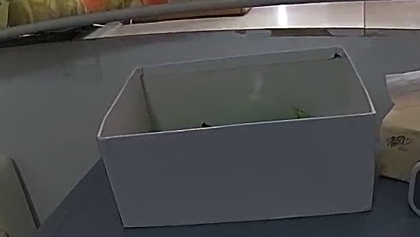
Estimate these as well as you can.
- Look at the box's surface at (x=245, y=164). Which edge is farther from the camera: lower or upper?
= lower
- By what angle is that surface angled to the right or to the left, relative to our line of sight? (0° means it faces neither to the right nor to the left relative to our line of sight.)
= 0 deg
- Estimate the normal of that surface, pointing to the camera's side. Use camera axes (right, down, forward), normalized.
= [-0.07, 0.46, -0.88]
